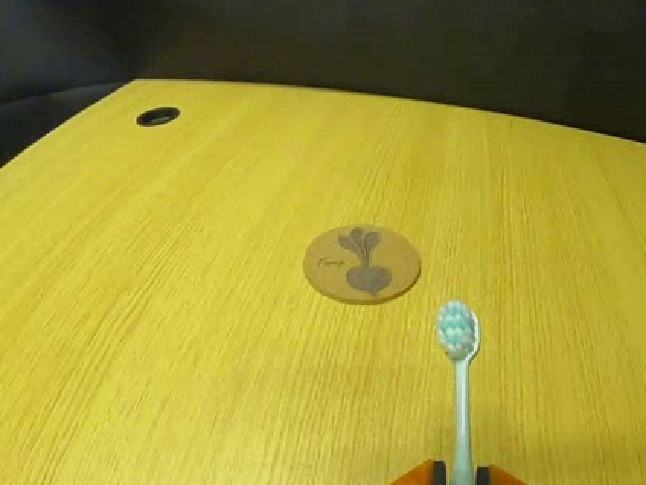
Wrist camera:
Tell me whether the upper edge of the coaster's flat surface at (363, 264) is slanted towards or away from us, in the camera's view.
Away from us.
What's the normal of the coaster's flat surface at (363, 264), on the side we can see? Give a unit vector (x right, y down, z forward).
x=-0.04, y=-0.76, z=-0.64
